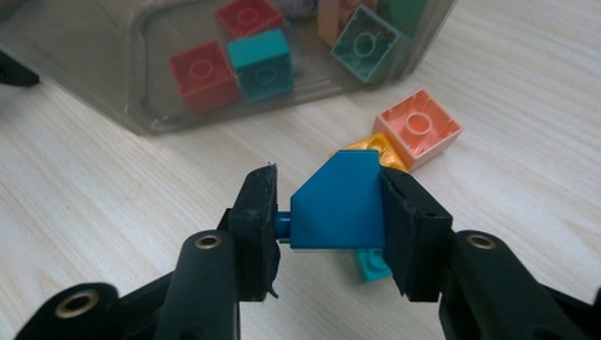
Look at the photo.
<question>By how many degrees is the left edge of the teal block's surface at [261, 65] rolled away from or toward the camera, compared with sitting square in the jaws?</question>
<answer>17 deg toward the camera</answer>
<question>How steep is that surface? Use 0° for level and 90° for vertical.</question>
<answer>84 deg</answer>
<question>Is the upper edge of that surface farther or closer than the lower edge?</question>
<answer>closer</answer>
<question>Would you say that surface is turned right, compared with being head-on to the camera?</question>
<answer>yep</answer>
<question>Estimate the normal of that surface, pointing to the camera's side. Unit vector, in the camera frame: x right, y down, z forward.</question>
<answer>[0.29, 0.91, -0.29]</answer>
